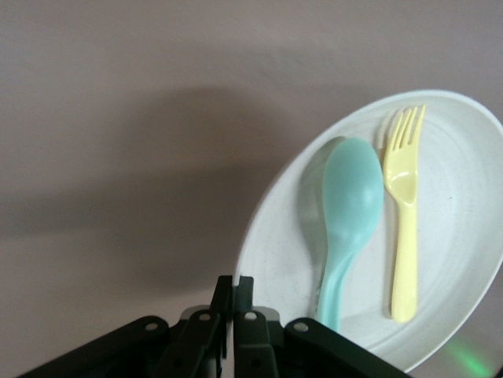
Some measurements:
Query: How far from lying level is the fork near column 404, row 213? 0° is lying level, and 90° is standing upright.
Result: 4 degrees.
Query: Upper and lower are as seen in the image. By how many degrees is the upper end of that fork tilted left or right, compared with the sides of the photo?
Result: 2 degrees left.
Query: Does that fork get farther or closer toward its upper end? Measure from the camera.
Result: Closer.
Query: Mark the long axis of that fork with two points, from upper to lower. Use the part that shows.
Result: column 400, row 108 and column 408, row 324
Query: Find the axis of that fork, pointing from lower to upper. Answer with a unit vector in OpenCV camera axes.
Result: x=-0.23, y=-0.90, z=-0.37
